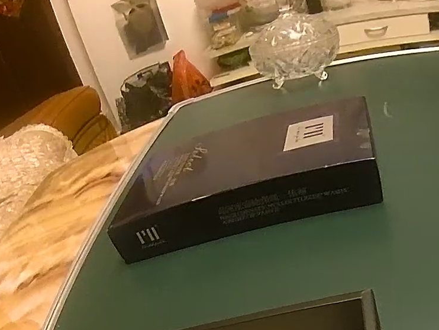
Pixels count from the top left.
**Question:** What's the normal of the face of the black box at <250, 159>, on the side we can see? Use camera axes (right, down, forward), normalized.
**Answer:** [-0.36, -0.84, -0.41]

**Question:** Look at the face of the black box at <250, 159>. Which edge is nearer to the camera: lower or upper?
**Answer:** lower

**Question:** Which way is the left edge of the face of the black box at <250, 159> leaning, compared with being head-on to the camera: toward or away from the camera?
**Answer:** away

